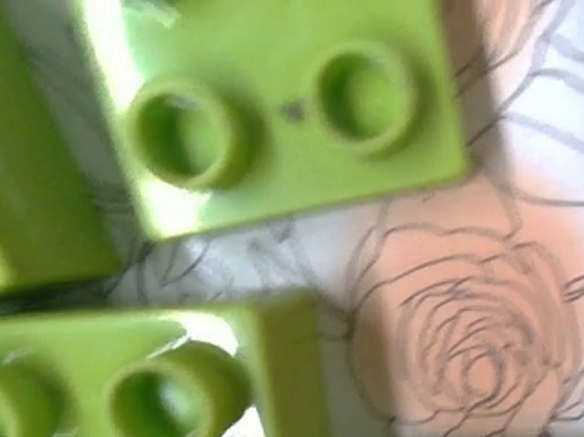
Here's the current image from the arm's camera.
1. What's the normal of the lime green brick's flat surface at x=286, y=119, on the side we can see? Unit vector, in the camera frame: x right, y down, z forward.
[-0.23, -0.01, -0.97]
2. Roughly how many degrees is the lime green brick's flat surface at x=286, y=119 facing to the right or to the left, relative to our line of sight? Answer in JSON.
{"direction": "left", "degrees": 13}
